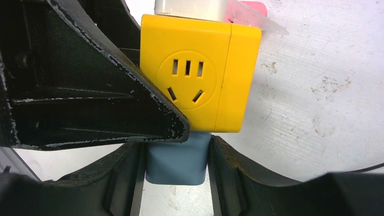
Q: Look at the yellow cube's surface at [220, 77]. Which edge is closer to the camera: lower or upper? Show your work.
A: Normal (right, down, forward): x=0.13, y=0.33, z=-0.93
Result: Upper
